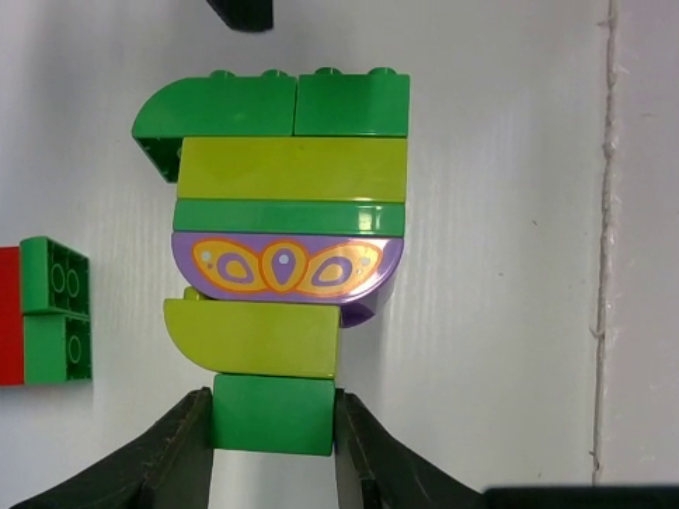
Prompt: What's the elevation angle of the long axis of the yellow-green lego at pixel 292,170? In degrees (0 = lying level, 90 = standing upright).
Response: 5 deg

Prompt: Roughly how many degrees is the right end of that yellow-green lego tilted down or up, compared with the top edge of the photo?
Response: down by 2 deg

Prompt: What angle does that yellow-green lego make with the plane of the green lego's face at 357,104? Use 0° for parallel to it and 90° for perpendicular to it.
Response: 0 deg

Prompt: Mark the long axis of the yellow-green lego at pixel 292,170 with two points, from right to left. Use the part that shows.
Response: 407,174 and 176,167

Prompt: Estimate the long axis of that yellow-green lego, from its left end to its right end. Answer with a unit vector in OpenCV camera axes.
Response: (1.00, 0.05, -0.04)

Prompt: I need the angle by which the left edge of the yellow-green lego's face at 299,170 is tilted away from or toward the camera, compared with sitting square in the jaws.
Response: away by 5 deg

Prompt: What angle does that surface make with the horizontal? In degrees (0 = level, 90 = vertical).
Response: 10 deg

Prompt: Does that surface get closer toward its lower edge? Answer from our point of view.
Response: yes

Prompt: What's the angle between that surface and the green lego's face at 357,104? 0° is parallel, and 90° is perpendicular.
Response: 1 deg

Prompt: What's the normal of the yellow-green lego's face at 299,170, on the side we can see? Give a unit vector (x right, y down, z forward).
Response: (-0.02, -0.35, -0.94)

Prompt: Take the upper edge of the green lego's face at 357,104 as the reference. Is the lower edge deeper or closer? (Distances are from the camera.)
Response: closer

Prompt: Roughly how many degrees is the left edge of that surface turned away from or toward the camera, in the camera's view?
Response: 0 deg

